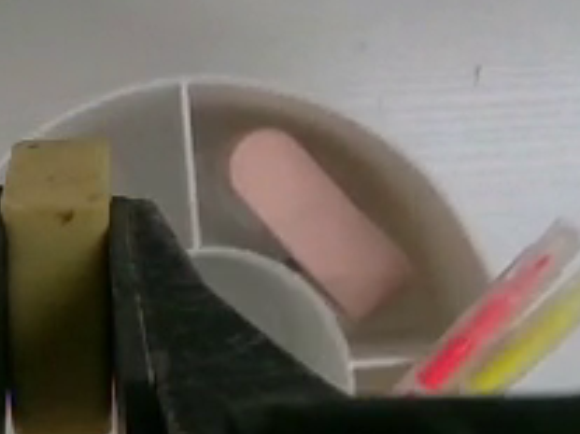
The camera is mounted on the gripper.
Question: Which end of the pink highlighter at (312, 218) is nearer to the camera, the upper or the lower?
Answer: the upper end

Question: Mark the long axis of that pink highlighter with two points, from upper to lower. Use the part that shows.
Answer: (238, 141) and (388, 297)

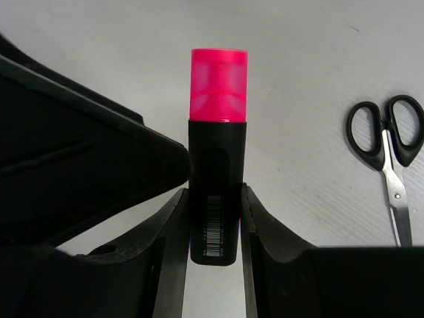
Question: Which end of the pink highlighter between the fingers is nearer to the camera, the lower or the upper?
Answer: the upper end

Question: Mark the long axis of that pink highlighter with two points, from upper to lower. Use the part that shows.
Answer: (222, 49) and (214, 265)

